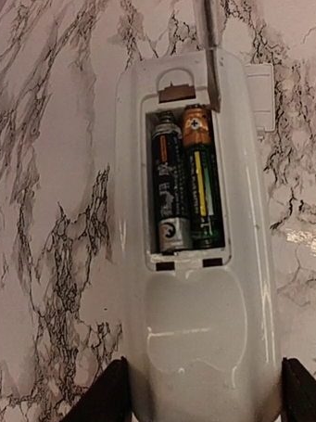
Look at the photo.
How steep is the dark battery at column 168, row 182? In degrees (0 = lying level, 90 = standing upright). 2 degrees
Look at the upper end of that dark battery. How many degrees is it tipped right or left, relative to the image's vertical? left by 4 degrees
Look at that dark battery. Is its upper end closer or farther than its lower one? farther
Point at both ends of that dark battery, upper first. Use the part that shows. column 164, row 111 and column 173, row 252
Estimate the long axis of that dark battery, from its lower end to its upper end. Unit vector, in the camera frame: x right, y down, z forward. x=-0.06, y=-0.97, z=0.22
